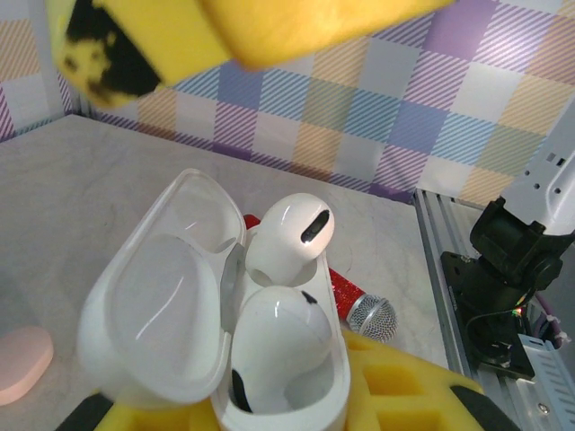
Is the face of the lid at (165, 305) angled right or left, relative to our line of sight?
Right

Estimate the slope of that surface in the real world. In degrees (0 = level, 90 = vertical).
34°

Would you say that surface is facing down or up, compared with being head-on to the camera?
Up

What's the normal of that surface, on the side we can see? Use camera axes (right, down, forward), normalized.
[0.69, -0.67, -0.28]

